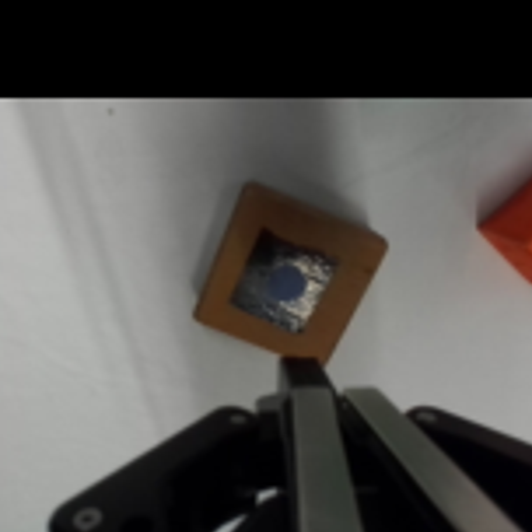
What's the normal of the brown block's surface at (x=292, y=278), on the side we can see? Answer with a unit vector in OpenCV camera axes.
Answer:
x=0.06, y=0.21, z=-0.98
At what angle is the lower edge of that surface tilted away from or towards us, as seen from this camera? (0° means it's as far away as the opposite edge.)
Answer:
14 deg away from us
